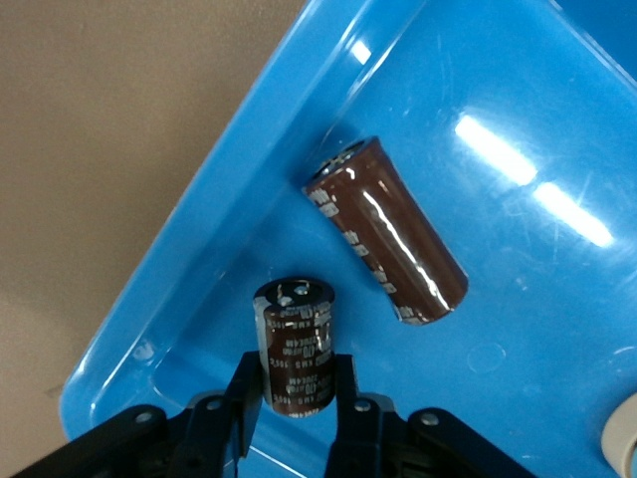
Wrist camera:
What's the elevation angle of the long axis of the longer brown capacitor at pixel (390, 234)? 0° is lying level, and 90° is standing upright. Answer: 1 degree
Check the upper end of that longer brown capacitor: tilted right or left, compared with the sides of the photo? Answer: left
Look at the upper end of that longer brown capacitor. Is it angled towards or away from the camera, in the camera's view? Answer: towards the camera
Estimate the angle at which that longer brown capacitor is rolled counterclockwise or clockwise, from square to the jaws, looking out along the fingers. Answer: counterclockwise by 33 degrees
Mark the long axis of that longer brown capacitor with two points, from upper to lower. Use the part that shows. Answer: (339, 153) and (442, 317)
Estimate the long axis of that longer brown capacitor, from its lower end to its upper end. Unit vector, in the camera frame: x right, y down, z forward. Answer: x=-0.55, y=-0.79, z=-0.28
